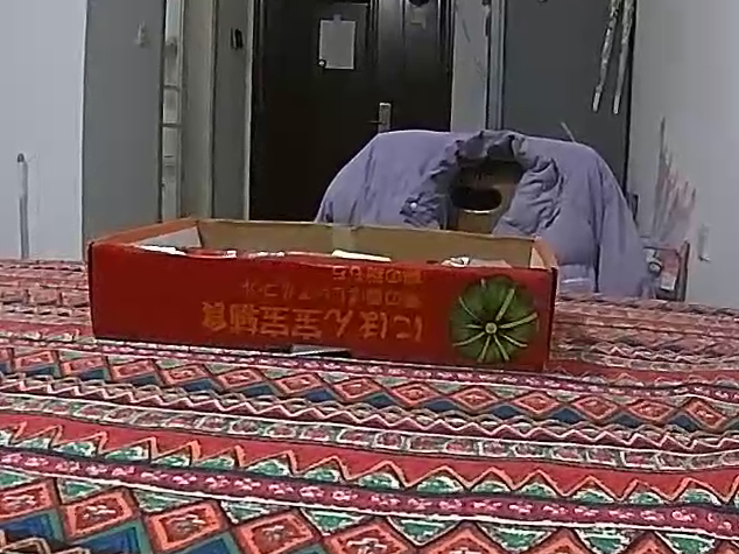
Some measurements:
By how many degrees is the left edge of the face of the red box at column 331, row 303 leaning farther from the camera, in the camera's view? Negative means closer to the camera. 11
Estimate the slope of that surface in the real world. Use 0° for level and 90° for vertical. 87°.
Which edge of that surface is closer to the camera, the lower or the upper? Upper.
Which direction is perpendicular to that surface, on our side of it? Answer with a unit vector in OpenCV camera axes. [-0.15, 0.20, -0.97]
